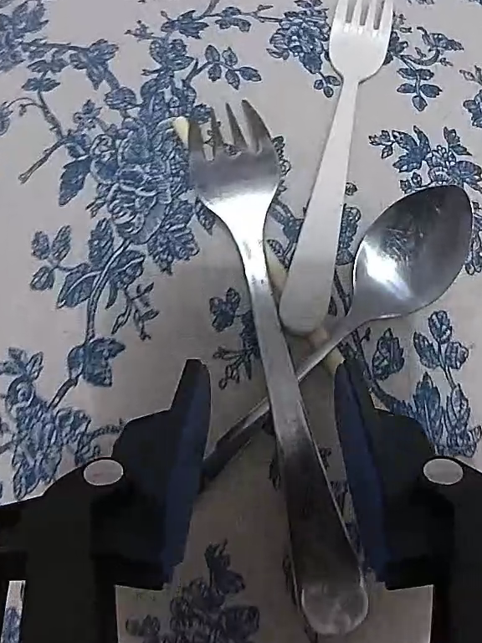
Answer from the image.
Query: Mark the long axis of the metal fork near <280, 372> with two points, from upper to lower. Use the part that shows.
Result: <221, 106> and <341, 633>
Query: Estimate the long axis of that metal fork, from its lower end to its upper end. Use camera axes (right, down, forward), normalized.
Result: (-0.19, -0.94, 0.27)
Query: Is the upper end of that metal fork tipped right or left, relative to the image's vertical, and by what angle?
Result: 13° left
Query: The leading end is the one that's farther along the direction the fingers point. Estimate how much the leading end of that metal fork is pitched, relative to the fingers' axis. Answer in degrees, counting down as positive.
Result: -51
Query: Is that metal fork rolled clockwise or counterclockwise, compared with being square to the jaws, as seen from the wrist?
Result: Counterclockwise
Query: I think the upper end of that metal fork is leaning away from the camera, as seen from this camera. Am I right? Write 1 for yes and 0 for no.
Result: 1
